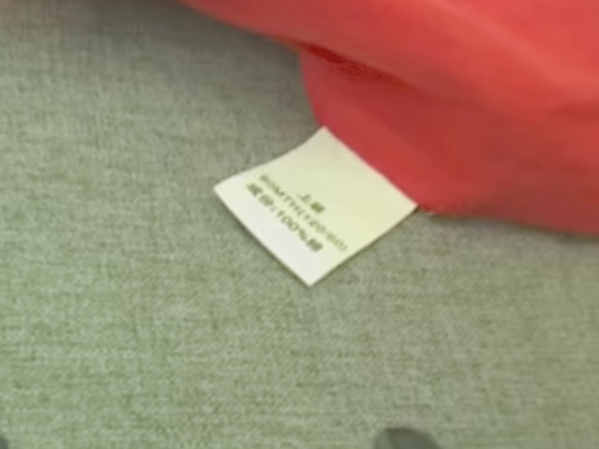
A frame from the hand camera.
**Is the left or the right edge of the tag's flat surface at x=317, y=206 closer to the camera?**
the left edge

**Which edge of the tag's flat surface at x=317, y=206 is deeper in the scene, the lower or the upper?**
the upper edge

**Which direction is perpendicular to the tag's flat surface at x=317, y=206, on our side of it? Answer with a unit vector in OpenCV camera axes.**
x=0.27, y=-0.64, z=-0.72

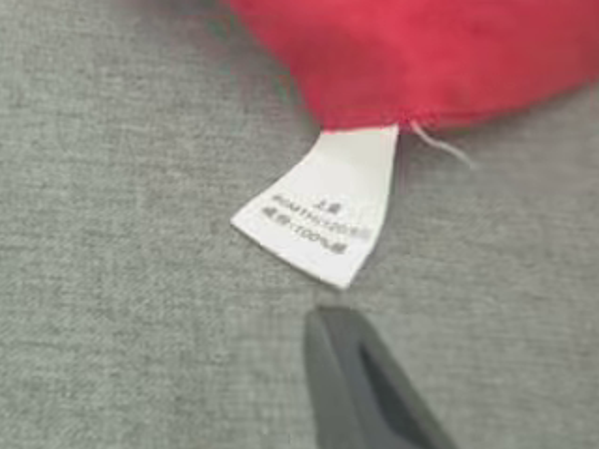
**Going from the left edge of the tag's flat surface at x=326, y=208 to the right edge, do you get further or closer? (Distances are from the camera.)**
further

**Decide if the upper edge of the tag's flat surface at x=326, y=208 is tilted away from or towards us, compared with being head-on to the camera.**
away from us

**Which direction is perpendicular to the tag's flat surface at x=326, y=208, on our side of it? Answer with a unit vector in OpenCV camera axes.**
x=0.23, y=-0.60, z=-0.77

